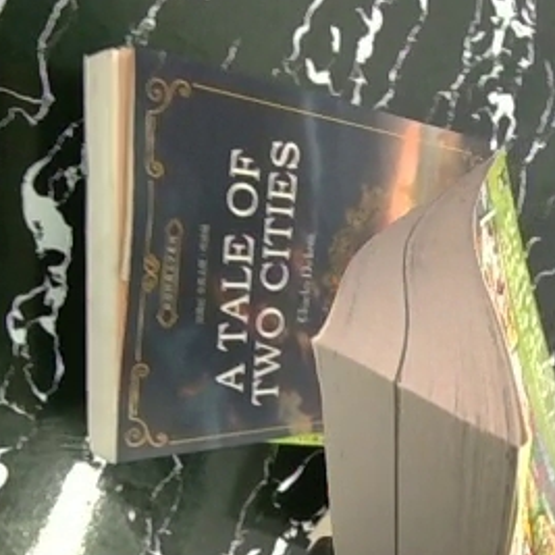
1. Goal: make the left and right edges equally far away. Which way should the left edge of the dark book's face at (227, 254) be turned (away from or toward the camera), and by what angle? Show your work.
Normal (right, down, forward): [0.64, 0.14, -0.75]
Result: turn it 37° away from the camera
